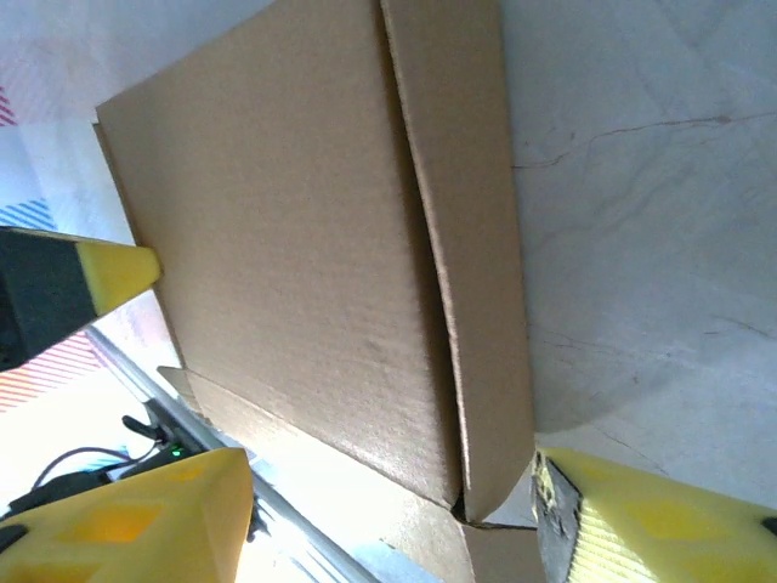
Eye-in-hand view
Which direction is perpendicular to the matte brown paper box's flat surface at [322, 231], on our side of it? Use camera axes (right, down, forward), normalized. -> [-0.68, 0.36, -0.64]
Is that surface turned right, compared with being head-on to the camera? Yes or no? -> No
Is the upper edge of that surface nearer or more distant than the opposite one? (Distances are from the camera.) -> Nearer
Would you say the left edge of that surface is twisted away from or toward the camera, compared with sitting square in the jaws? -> Away
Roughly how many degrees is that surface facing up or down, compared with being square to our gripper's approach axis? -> 3° down
